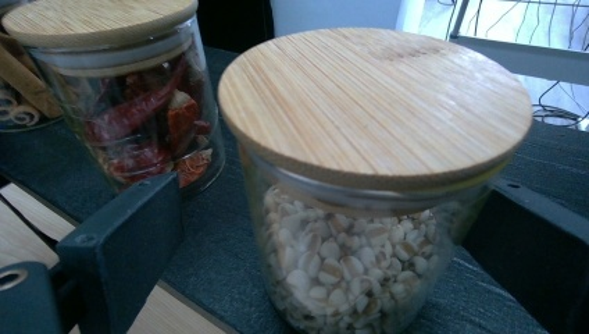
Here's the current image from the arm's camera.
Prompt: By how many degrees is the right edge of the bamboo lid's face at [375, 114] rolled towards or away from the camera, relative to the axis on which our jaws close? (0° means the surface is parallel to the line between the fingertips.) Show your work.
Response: Normal (right, down, forward): [-0.01, -0.74, -0.68]
Line between the fingertips: [1.00, 0.01, 0.01]
Result: Towards by 1°.

